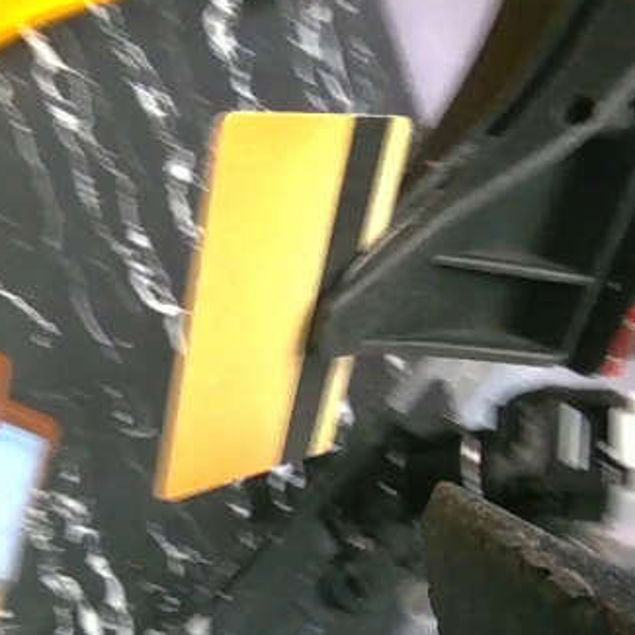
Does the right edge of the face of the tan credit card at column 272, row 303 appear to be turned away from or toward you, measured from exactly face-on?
Away.
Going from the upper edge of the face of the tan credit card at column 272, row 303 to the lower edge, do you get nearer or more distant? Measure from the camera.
More distant.
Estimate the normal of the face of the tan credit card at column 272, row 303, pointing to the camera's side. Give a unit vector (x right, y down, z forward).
[0.68, 0.36, -0.64]
